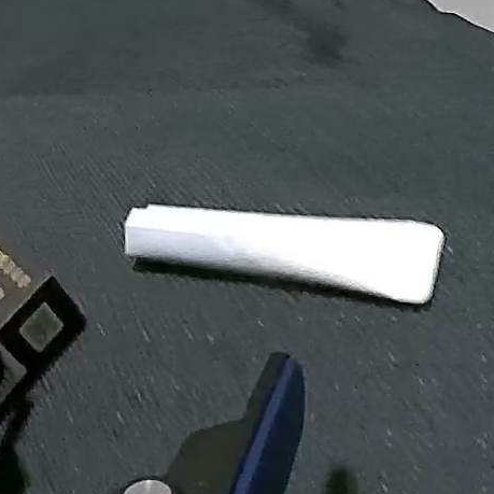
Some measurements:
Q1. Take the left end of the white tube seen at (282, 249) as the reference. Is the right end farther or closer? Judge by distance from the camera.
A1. closer

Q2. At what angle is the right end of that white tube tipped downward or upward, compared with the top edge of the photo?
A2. downward by 7°

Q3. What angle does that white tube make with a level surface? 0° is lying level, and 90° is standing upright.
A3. 0°

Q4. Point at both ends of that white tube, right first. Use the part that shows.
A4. (442, 266) and (123, 228)

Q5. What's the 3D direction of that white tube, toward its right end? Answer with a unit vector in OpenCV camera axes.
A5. [0.89, 0.11, -0.45]

